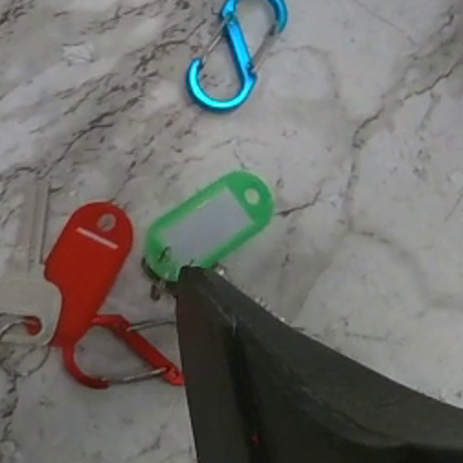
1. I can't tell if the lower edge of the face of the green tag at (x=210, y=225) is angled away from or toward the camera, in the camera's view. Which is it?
toward
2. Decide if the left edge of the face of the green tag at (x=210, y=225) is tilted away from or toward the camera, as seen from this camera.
toward
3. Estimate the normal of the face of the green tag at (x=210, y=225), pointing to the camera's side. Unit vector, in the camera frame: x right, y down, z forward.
x=0.37, y=-0.15, z=-0.92
